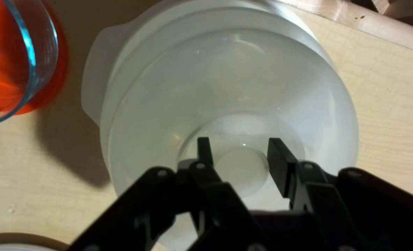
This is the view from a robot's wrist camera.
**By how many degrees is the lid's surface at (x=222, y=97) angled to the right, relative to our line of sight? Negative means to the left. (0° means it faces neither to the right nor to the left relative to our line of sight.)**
10

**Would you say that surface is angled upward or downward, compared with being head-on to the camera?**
down

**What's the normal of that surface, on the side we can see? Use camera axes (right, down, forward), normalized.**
(0.11, 0.33, -0.94)

